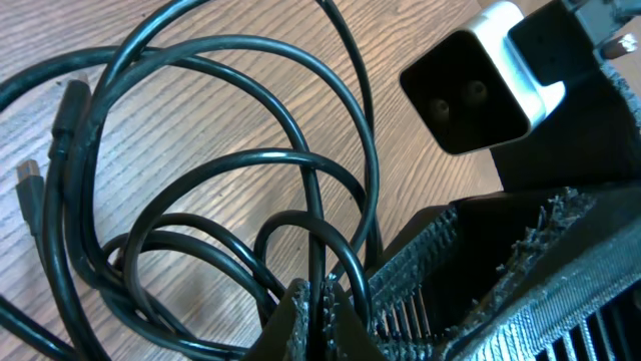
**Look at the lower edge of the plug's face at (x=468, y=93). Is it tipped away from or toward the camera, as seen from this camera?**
Away.

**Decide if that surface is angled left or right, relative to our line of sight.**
Left.

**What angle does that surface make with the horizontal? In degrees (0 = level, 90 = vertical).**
78 degrees.

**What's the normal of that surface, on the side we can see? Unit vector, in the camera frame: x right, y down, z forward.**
x=-0.75, y=0.54, z=-0.38

